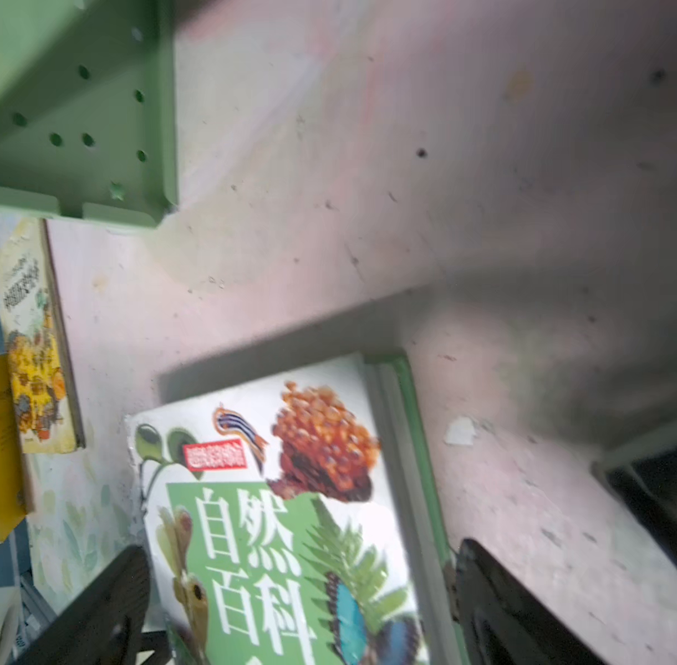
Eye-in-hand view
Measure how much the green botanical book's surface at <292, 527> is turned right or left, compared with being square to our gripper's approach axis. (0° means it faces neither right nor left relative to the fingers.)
left by 40°

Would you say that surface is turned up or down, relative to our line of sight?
down

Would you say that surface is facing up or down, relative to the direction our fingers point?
up

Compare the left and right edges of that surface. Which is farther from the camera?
left

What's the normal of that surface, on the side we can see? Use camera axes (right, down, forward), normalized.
x=-0.52, y=0.08, z=-0.85

